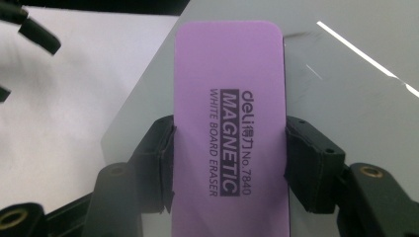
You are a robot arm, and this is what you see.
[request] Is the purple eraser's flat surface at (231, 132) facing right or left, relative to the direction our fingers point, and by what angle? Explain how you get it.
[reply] Normal (right, down, forward): x=-0.05, y=-0.08, z=-1.00
Fingers: x=-0.01, y=-0.31, z=0.95
Result: 4 degrees left.
